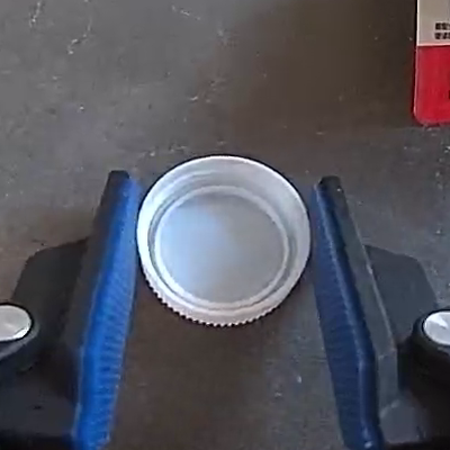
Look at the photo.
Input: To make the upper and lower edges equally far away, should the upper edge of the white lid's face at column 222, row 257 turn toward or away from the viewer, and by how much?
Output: Turn it 8° toward the viewer
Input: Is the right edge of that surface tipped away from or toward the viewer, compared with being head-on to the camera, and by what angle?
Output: 5° away
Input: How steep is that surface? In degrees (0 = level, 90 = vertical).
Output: 12°
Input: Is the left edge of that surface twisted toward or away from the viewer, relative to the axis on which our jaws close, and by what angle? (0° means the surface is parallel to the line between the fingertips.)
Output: 4° toward
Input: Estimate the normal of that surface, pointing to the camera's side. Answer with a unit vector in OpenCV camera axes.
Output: (0.09, -0.18, -0.98)
